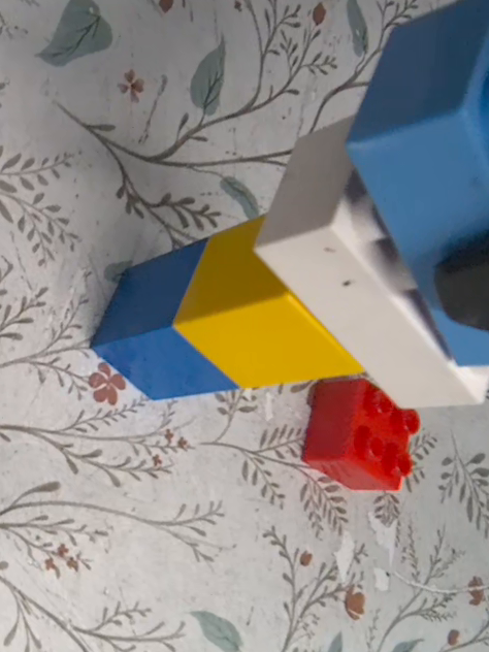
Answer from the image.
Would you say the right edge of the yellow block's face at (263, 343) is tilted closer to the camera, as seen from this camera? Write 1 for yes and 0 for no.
1
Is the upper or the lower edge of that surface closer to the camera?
The upper edge.
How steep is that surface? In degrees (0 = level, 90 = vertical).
89°.
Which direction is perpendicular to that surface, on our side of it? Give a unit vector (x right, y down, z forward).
[-0.30, 0.77, -0.56]
